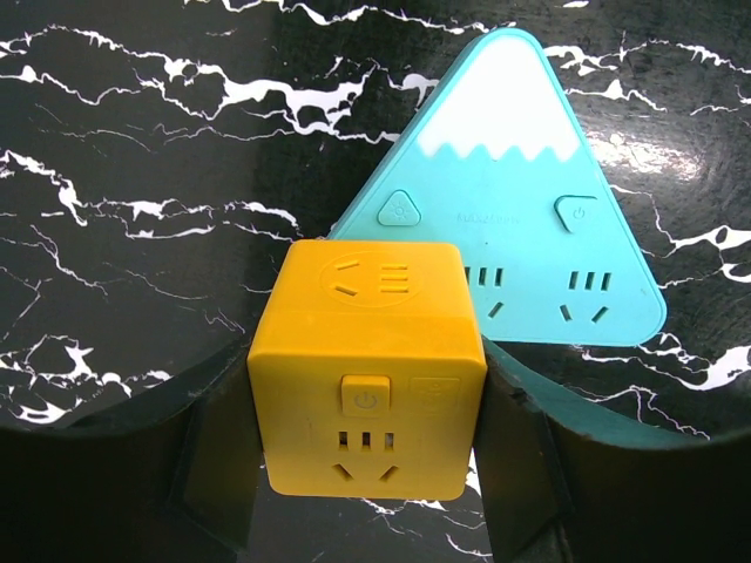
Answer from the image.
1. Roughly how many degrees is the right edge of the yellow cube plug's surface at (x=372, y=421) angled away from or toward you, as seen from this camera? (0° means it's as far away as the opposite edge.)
4 degrees toward me
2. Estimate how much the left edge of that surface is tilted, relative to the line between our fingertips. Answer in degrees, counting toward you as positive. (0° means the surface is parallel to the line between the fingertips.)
-2
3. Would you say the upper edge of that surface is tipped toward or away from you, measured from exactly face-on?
Toward me
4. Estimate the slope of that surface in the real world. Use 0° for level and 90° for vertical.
19 degrees
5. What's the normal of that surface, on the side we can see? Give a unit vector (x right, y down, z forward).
(-0.05, 0.48, -0.88)
